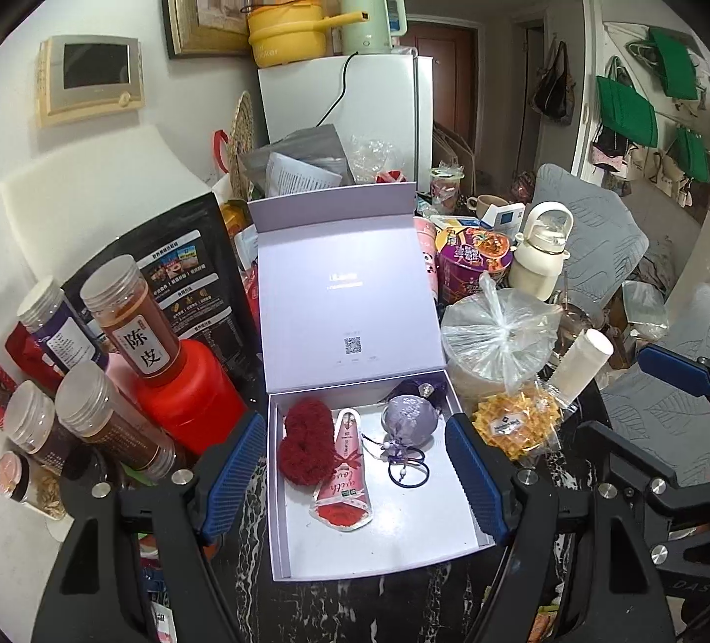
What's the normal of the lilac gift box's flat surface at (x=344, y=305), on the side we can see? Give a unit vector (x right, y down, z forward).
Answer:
(0.01, -0.25, -0.97)
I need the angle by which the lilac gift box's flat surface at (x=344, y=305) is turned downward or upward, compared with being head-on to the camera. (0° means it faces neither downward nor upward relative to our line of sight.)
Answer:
Up by 17°
